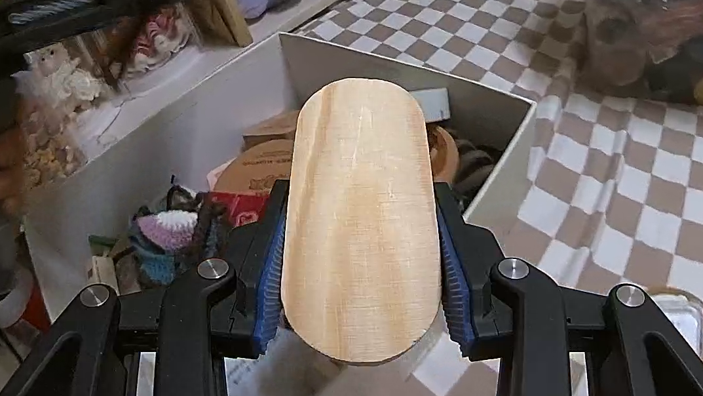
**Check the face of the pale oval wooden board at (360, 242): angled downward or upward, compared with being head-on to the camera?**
Upward.

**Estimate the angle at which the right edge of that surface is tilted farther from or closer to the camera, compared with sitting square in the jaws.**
2° closer to the camera.

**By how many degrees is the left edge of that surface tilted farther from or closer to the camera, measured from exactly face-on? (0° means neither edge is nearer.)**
2° farther from the camera.

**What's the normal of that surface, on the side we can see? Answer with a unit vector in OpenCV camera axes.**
x=-0.05, y=-0.44, z=-0.90

